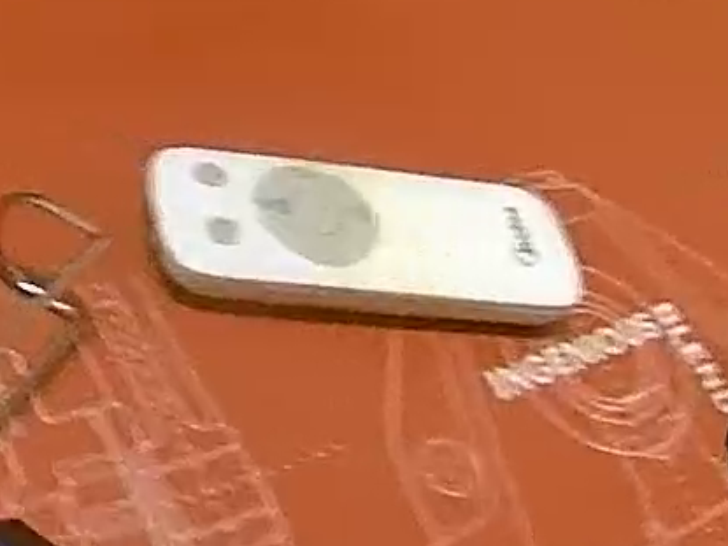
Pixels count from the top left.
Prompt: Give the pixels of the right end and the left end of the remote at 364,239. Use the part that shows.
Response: 584,265 and 141,214

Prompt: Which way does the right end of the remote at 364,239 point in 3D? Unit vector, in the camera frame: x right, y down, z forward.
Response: (0.90, 0.09, 0.43)

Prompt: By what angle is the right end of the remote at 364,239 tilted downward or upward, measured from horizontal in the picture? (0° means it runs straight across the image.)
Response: 7 degrees down

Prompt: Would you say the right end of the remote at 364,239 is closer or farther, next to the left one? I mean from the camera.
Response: farther

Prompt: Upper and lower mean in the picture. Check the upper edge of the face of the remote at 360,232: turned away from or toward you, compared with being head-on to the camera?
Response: away

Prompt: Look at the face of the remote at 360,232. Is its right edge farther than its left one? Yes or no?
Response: yes

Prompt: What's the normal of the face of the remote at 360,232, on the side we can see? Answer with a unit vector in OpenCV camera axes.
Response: (0.39, -0.63, -0.68)

